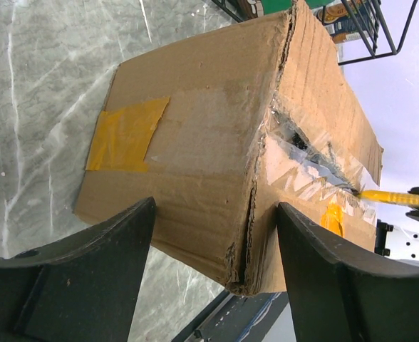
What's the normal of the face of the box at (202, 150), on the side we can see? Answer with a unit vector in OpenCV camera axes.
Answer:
(-0.66, -0.25, -0.70)
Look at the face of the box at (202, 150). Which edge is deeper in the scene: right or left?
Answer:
left
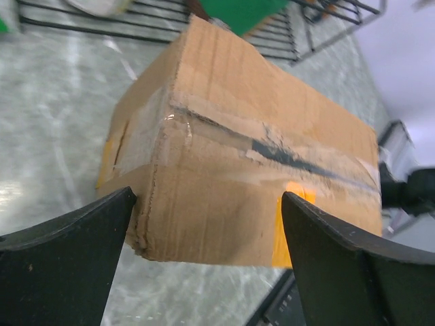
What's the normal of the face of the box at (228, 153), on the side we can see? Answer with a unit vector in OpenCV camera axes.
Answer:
(0.55, -0.14, -0.82)
